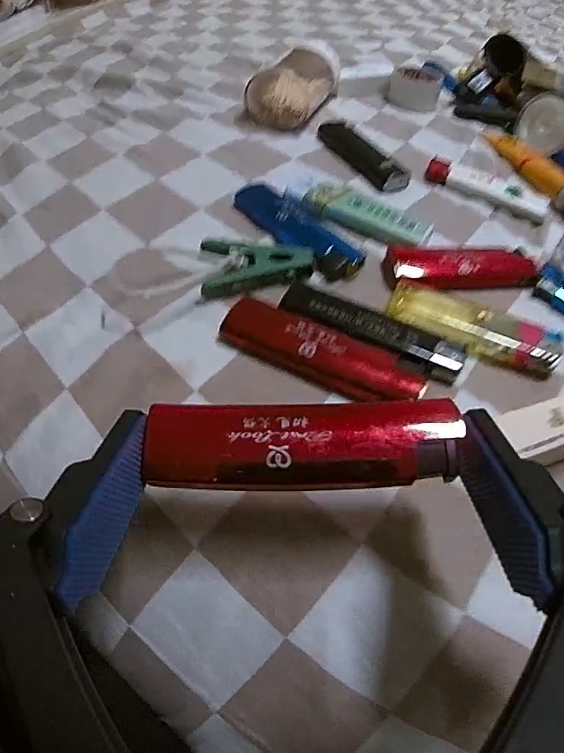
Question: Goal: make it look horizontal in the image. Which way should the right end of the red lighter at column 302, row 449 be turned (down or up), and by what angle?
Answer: turn it 1 degree down

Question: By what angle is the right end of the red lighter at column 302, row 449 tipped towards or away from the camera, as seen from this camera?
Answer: 0 degrees

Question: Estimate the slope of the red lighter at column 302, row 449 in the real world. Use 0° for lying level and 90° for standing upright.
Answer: 3 degrees

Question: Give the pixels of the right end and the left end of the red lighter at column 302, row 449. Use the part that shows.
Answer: column 466, row 441 and column 137, row 445

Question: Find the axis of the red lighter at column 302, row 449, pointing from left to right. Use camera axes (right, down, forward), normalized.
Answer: x=1.00, y=-0.01, z=-0.04

